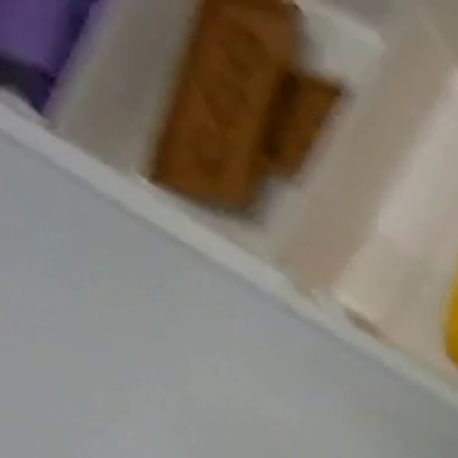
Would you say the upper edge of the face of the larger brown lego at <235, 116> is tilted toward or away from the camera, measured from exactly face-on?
Away

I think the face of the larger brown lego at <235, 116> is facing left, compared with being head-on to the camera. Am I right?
Yes

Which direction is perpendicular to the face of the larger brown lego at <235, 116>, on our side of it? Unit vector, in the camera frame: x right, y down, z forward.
(-0.56, -0.29, -0.77)

